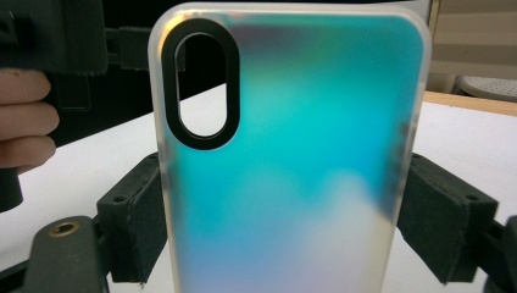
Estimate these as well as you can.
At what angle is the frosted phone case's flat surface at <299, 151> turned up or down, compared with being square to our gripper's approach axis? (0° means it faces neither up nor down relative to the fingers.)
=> 1° down
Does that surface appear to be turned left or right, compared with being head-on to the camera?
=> Right
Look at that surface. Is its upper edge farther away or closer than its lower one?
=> Closer
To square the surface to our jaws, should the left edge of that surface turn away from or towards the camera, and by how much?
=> Turn it 4° away from the camera
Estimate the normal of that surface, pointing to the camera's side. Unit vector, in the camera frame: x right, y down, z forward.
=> [0.08, 0.32, -0.94]
